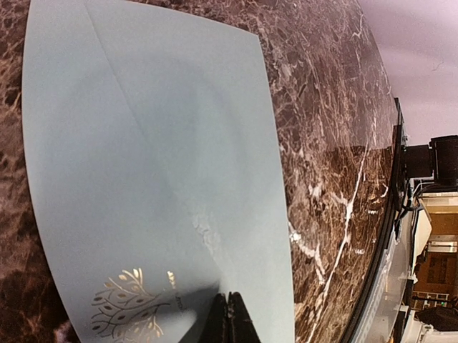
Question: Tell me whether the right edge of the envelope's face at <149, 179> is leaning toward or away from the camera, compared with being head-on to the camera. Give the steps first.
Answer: Normal (right, down, forward): (0.67, -0.06, -0.74)
Result: away

